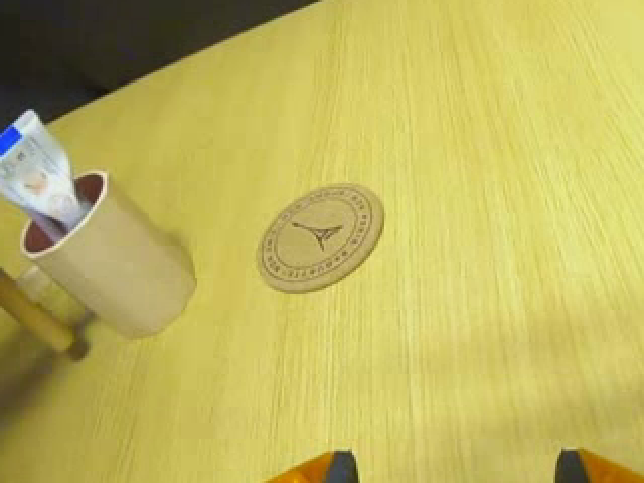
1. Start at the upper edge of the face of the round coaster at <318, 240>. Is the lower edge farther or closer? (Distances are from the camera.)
Closer.
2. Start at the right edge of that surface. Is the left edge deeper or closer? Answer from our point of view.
Deeper.
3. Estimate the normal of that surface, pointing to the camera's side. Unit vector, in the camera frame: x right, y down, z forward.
(-0.47, -0.62, -0.63)
